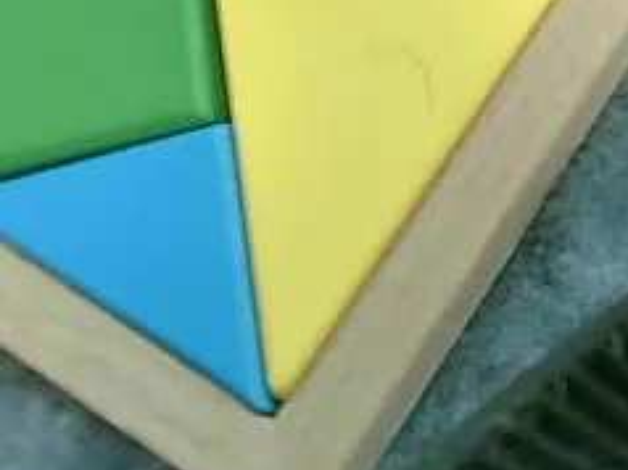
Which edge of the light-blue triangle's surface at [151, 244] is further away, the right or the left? the left edge
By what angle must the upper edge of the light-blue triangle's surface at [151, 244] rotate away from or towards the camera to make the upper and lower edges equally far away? turn it towards the camera by 6 degrees
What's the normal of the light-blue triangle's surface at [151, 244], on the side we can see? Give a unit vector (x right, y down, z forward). [-0.44, -0.09, -0.89]
